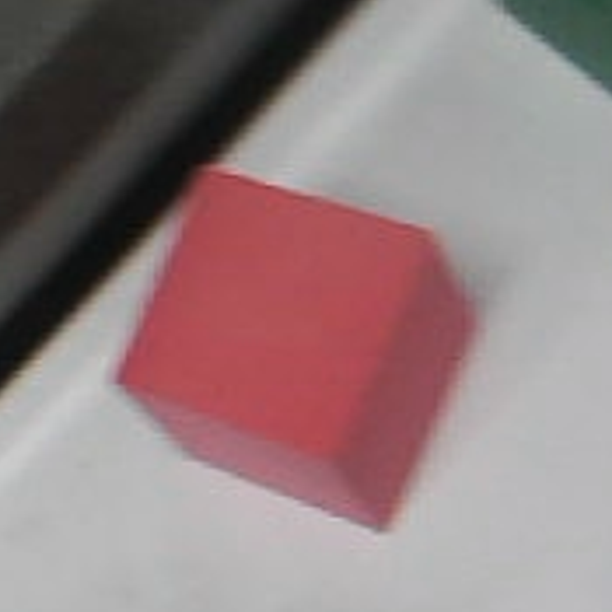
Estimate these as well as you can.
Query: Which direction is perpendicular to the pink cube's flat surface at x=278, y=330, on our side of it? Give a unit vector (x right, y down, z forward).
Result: [-0.27, -0.35, -0.90]
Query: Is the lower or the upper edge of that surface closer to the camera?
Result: the lower edge
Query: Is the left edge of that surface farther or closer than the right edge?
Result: farther
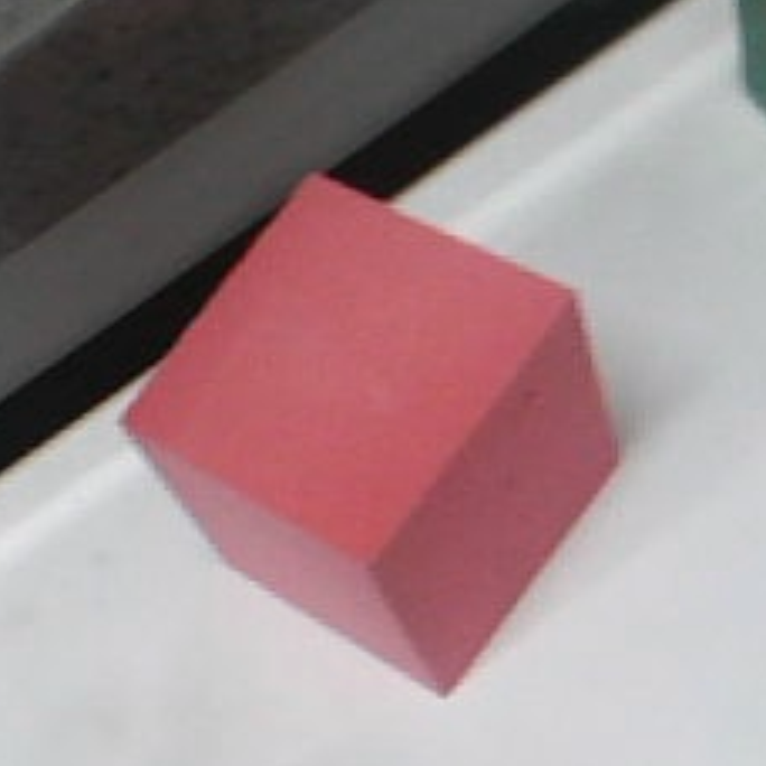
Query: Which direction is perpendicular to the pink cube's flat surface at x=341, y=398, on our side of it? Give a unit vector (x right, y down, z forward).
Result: [-0.27, -0.49, -0.83]
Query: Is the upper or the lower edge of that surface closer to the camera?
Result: the lower edge
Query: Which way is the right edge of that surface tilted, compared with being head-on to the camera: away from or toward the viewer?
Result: toward the viewer
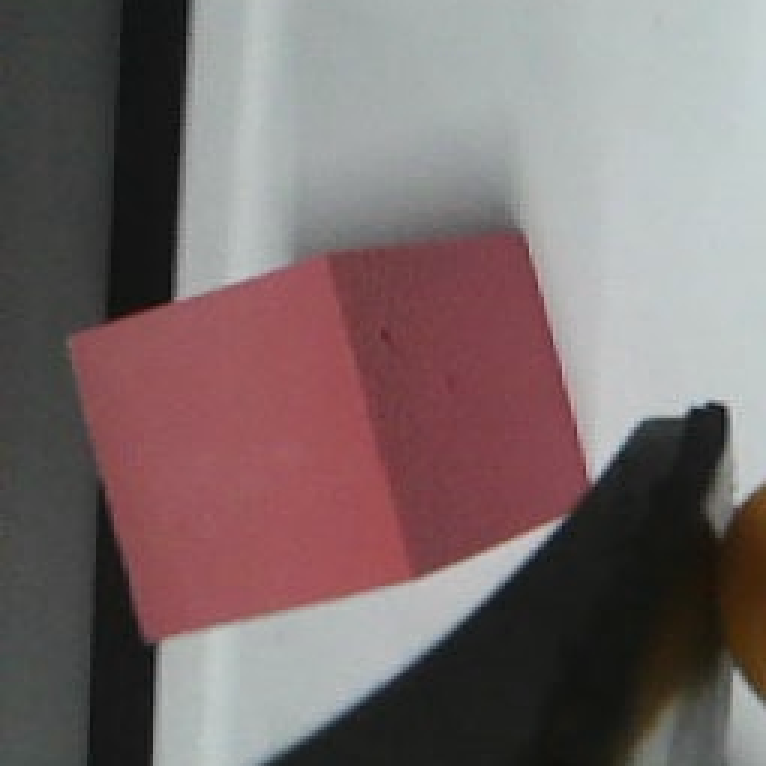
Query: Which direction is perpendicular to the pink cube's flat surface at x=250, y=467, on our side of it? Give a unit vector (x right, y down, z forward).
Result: [-0.60, 0.17, -0.78]
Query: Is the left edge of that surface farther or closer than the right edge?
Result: farther
